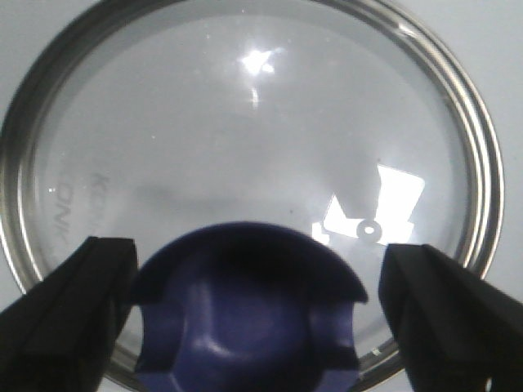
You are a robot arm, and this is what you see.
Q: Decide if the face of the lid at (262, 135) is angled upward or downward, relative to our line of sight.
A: Downward
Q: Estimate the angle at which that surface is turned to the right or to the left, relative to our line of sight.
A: 1 deg to the right
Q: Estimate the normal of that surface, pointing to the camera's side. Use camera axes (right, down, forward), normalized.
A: x=0.01, y=0.40, z=-0.92
